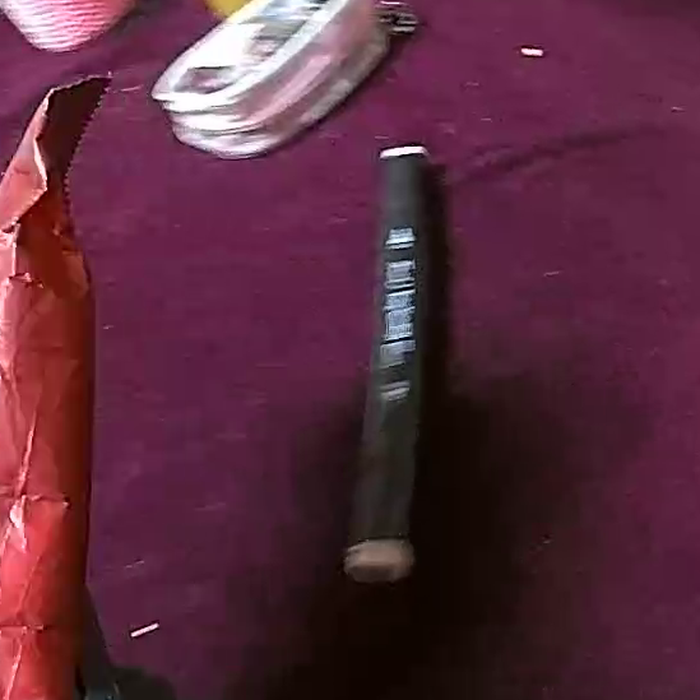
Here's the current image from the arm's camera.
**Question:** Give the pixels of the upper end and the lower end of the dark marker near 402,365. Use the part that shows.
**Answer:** 415,144 and 367,584

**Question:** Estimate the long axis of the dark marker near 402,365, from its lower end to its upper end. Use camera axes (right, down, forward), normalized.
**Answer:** x=0.13, y=-0.78, z=0.61

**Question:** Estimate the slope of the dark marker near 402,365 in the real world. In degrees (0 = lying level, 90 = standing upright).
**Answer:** 2°

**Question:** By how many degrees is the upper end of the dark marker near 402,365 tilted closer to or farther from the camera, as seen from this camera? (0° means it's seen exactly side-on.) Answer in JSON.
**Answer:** {"direction": "farther", "degrees": 40}

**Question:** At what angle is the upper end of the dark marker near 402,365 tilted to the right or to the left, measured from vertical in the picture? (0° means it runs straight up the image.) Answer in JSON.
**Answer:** {"direction": "right", "degrees": 6}

